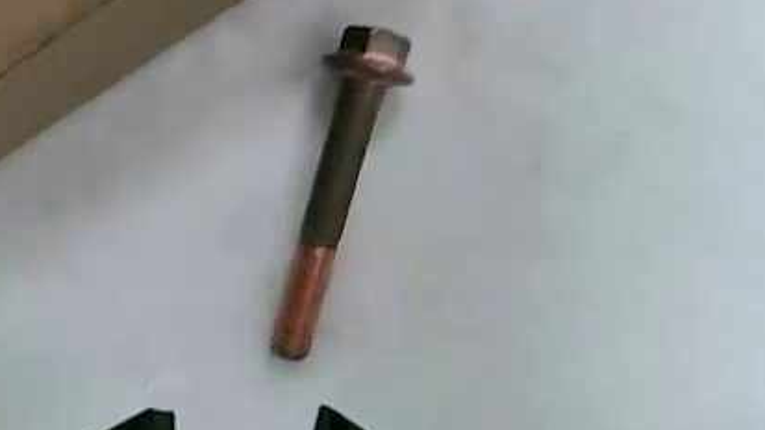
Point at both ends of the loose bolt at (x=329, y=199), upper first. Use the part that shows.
(x=378, y=27) and (x=284, y=359)
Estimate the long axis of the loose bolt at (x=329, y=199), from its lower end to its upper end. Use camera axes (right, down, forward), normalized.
x=0.27, y=-0.96, z=-0.09
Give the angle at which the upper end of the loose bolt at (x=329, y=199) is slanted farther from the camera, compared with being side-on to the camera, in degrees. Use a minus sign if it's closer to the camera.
-5
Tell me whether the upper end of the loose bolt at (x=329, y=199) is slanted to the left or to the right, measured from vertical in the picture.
to the right
